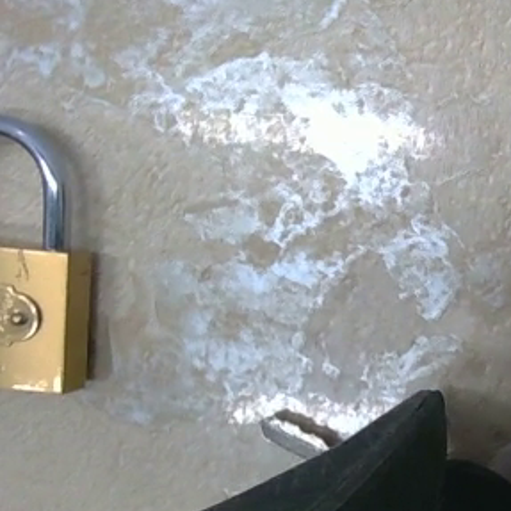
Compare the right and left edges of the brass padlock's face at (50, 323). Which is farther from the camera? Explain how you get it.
Normal (right, down, forward): (-0.32, 0.04, -0.94)
Result: Left.
